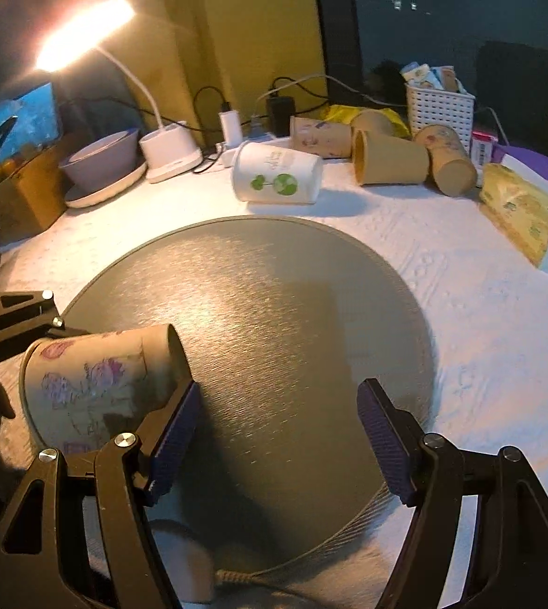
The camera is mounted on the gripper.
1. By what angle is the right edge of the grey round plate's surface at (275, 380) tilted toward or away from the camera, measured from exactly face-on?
toward the camera by 10°
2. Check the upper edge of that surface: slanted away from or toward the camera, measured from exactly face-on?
away from the camera
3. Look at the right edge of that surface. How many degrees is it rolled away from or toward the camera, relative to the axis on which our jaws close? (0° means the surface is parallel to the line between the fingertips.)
toward the camera by 8°
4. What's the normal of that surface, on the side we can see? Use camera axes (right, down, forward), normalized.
x=-0.15, y=-0.66, z=-0.73
